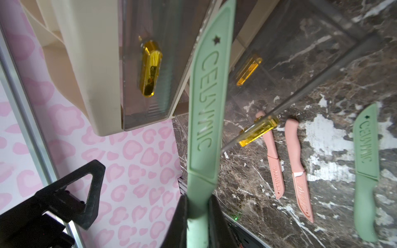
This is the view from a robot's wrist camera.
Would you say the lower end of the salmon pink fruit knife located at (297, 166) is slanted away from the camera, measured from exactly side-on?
Yes.
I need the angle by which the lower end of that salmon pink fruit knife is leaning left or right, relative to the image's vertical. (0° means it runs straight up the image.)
11° right.
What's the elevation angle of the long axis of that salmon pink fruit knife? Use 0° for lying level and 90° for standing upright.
1°.
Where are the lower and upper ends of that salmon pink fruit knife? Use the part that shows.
(308, 222) and (287, 119)
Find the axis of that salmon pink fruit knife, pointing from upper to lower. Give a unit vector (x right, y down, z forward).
[0.27, 0.96, 0.10]
